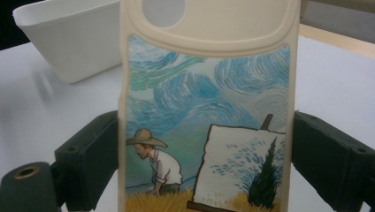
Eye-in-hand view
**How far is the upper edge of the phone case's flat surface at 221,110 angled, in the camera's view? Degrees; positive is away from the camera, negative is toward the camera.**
-3

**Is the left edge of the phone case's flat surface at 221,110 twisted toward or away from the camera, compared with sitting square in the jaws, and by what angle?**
2° toward the camera

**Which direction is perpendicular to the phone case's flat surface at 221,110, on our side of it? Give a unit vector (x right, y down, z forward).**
x=0.04, y=0.02, z=-1.00

